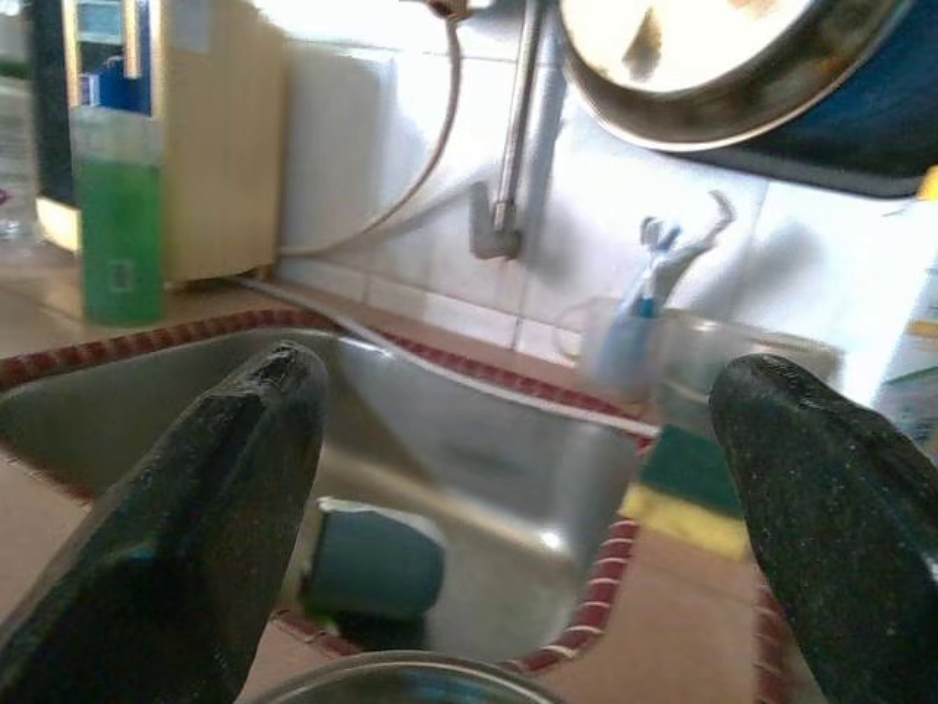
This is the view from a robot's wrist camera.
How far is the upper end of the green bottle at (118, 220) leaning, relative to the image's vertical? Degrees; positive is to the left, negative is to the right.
3

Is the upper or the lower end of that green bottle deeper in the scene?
Lower

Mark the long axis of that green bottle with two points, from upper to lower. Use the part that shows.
(112, 109) and (124, 325)

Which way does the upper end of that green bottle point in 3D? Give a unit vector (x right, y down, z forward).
x=0.12, y=-0.94, z=-0.31

